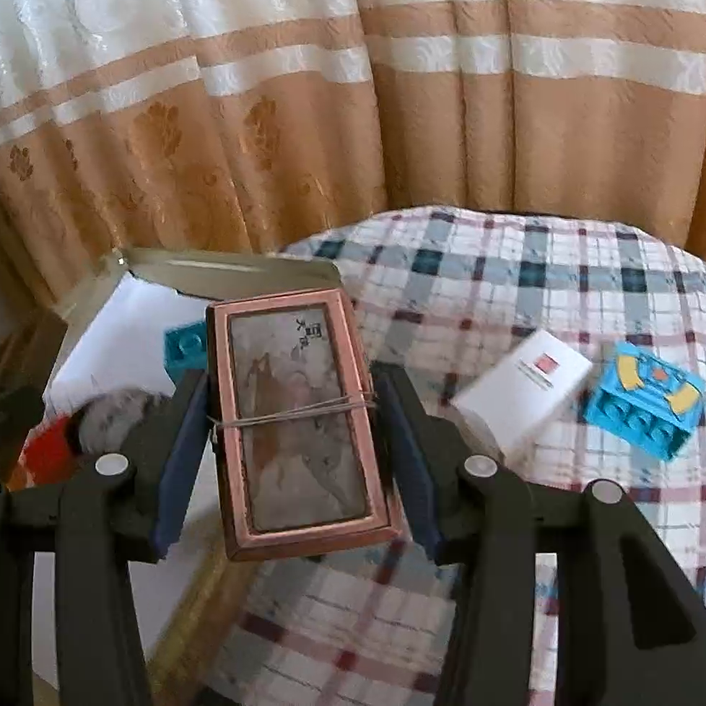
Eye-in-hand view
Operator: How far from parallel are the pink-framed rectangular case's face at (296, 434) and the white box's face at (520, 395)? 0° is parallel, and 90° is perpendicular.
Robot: 17°
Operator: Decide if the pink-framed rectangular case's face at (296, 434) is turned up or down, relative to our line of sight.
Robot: Up
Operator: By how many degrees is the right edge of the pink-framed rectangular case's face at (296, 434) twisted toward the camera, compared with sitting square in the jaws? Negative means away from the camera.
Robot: 3
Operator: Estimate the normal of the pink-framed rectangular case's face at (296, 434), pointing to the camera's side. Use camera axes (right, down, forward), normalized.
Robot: [0.07, -0.45, -0.89]
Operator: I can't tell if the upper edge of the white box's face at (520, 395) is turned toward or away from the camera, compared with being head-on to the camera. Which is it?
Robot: Away
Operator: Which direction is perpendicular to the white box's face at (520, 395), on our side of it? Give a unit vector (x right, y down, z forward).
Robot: [-0.13, -0.63, -0.77]
